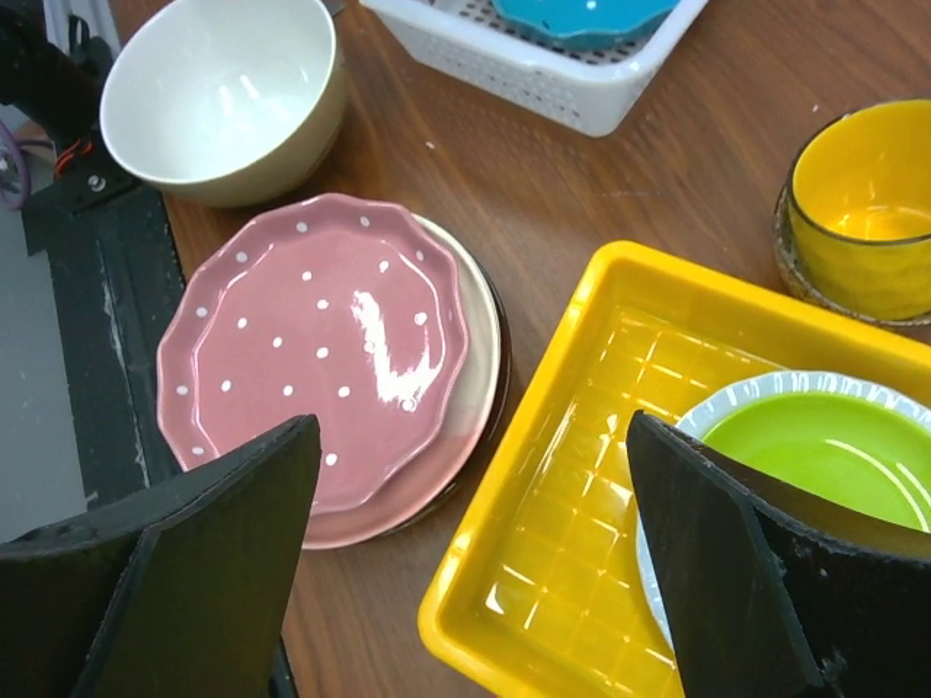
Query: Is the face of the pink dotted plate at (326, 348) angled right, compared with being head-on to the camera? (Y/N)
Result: N
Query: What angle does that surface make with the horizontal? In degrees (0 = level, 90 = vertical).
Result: 3°.
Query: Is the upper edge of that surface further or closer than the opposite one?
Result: Further.
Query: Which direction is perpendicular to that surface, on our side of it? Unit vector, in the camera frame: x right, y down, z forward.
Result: x=-0.25, y=-0.33, z=-0.91
